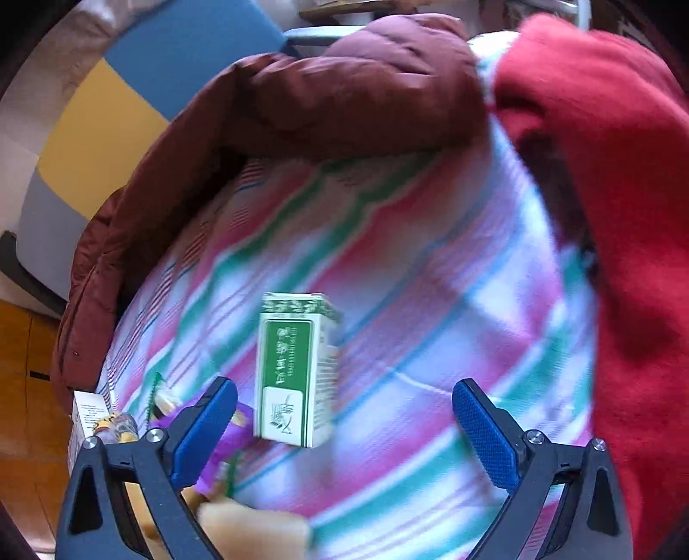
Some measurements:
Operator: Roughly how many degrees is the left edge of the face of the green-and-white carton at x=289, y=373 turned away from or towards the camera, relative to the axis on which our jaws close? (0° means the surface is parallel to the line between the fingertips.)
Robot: 17 degrees away
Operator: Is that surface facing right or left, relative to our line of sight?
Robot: Left
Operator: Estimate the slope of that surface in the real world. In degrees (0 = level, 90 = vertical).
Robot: 3 degrees
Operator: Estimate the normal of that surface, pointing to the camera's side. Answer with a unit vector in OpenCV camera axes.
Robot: [-0.29, -0.31, -0.91]
